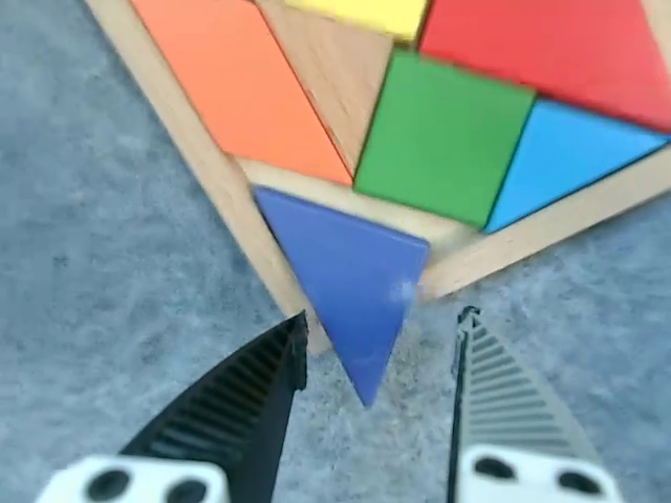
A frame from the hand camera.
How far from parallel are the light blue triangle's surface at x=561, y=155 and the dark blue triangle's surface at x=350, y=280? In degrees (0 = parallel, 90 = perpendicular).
2 deg
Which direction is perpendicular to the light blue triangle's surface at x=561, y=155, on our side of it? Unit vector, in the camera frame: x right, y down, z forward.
(-0.04, 0.30, -0.95)
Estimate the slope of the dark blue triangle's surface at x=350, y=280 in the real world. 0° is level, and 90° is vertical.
2 deg
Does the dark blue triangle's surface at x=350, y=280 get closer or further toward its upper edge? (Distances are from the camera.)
closer
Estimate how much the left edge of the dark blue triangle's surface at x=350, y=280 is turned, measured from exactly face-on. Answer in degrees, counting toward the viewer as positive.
-2
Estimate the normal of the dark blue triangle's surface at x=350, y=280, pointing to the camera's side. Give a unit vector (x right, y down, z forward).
(-0.07, 0.30, -0.95)
